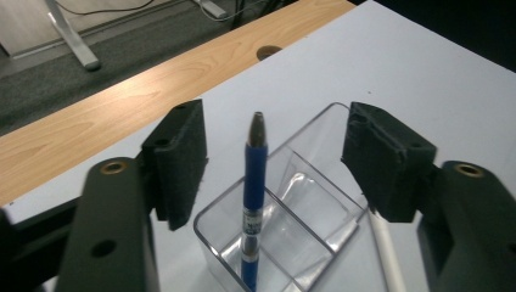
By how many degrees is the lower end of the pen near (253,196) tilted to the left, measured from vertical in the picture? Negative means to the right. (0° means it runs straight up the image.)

3

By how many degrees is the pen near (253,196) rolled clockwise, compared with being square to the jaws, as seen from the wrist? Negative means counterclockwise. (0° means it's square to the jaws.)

3

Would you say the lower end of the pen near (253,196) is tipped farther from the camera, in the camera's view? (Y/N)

Y

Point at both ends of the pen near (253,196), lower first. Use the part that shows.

(249,291) and (257,112)

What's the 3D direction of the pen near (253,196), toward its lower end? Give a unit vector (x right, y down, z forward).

(-0.04, 0.89, 0.46)

